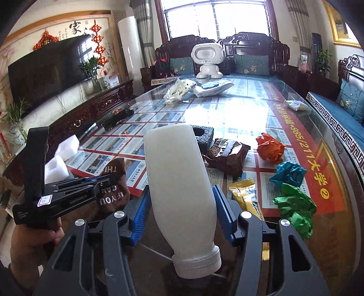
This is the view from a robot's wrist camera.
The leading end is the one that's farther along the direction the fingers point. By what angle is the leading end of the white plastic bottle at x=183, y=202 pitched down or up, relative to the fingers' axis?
Up by 57 degrees.
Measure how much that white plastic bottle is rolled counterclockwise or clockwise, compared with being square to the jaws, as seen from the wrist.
Counterclockwise by 15 degrees.
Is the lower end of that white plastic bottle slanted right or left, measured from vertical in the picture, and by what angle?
Right by 13 degrees.
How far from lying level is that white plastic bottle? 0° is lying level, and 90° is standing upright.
34 degrees.
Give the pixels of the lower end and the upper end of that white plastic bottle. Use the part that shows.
x=202, y=277 and x=166, y=125
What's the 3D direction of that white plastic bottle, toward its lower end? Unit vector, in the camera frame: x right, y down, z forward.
(0.22, 0.92, -0.34)
